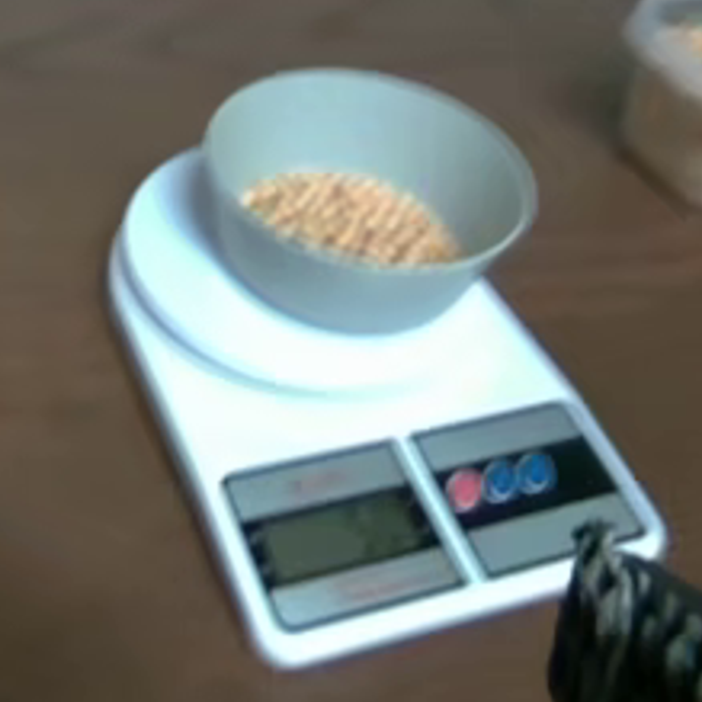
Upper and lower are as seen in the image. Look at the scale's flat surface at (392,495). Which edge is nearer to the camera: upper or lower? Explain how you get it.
Normal (right, down, forward): x=0.30, y=-0.58, z=-0.76
Result: the lower edge
